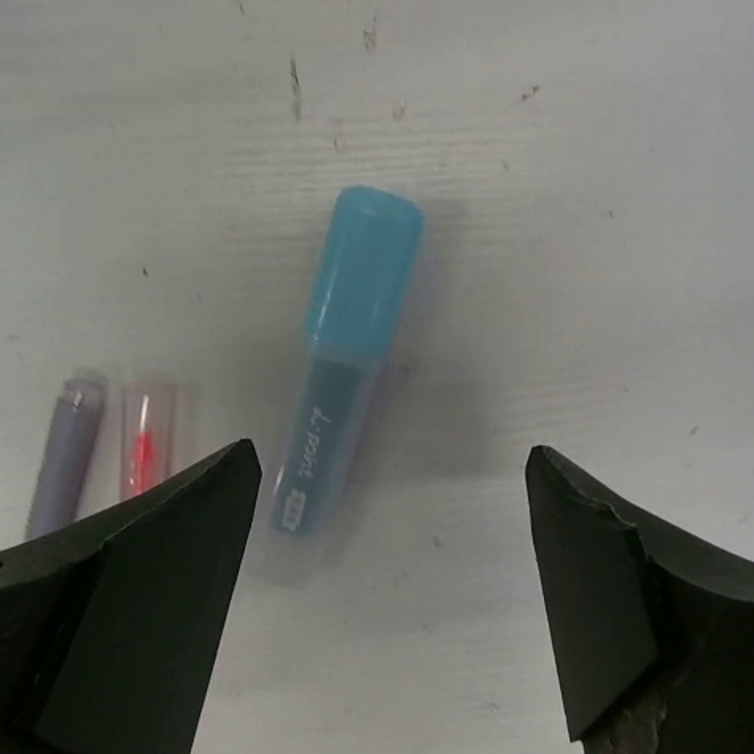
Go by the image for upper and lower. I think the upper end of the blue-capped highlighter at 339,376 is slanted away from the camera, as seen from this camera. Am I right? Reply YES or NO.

NO

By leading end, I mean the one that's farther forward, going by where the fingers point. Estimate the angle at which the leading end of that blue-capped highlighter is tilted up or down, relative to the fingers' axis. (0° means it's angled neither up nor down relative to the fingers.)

62° up

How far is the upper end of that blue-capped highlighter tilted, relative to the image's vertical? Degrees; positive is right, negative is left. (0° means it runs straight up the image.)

15

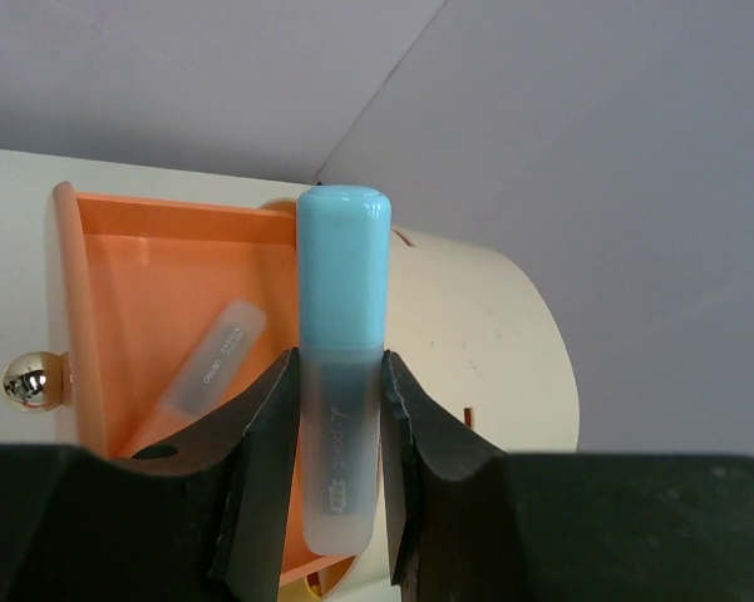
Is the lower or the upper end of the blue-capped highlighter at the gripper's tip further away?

Lower

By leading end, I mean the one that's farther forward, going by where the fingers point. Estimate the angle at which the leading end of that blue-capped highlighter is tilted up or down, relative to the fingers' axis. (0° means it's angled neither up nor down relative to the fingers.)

60° up

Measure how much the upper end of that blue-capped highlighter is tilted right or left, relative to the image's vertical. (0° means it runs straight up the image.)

0°

